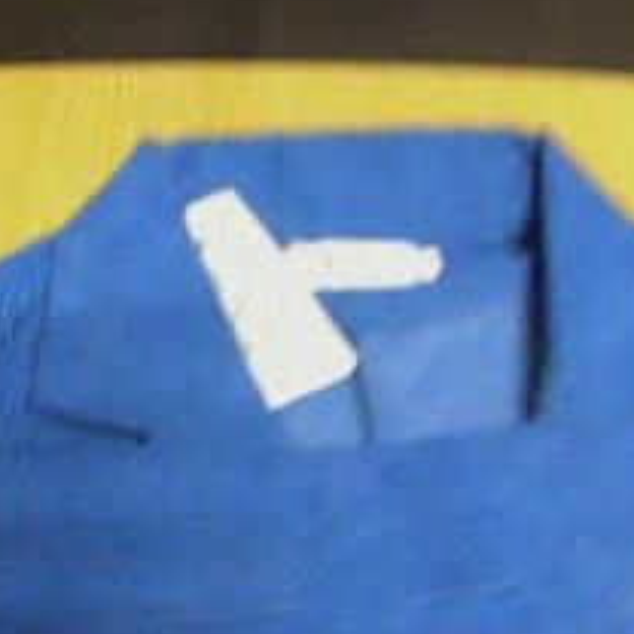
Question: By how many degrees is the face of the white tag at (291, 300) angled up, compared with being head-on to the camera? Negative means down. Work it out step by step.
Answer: Normal (right, down, forward): (0.12, -0.67, -0.73)
Result: 44

